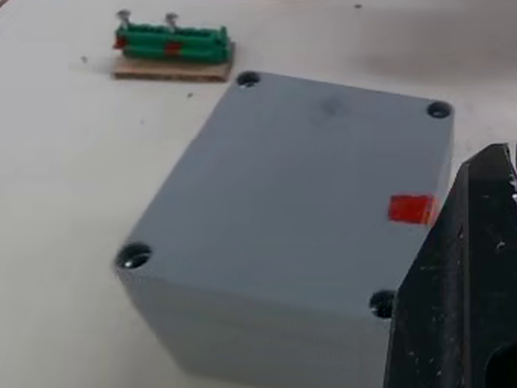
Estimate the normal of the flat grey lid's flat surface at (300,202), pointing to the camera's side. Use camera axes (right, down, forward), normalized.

[-0.14, -0.61, -0.78]

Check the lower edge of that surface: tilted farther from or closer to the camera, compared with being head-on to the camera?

closer to the camera

